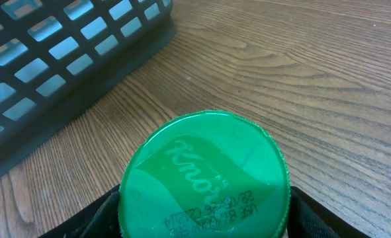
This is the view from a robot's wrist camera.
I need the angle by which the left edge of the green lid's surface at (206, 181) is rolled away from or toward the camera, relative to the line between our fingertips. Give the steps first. Normal (right, down, forward): x=-0.24, y=-0.57, z=-0.78
Line between the fingertips: x=1.00, y=0.01, z=-0.07
Result: Away from the camera by 11°
